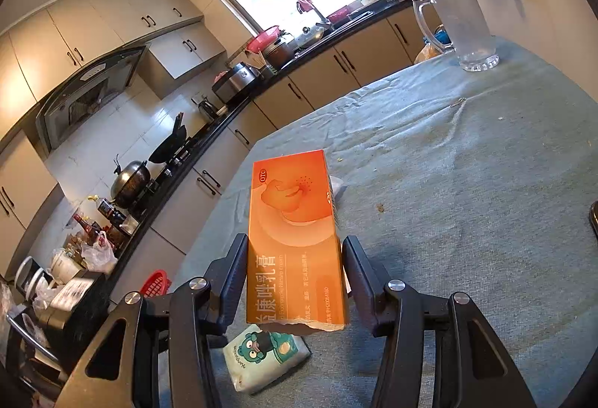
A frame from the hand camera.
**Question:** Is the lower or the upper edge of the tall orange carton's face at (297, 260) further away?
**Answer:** the upper edge

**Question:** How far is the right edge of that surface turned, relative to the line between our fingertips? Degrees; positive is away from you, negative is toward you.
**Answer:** -8

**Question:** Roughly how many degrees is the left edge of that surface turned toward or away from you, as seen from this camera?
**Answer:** 7° away from me

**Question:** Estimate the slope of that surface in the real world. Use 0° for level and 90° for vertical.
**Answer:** 35°

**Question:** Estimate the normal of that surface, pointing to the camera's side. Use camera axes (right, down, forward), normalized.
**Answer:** (-0.12, -0.45, -0.89)

